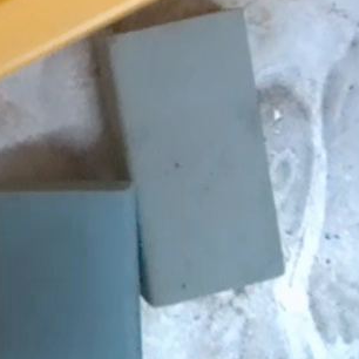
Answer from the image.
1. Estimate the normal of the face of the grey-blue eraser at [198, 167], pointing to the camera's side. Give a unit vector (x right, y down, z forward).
[0.30, 0.15, -0.94]
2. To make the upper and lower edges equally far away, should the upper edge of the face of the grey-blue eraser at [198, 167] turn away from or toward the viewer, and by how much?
Turn it 8 deg away from the viewer.
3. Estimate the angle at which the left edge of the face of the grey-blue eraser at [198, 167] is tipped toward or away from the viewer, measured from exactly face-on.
19 deg toward.
